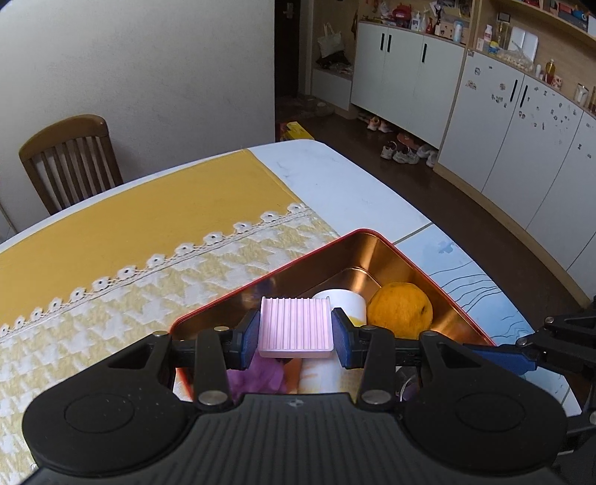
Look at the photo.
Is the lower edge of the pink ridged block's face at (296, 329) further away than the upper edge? No.
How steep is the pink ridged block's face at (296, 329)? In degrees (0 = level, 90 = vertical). 3°.
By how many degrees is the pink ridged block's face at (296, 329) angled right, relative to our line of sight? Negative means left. 1
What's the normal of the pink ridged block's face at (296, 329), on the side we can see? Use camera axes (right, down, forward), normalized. x=0.02, y=-0.72, z=-0.69
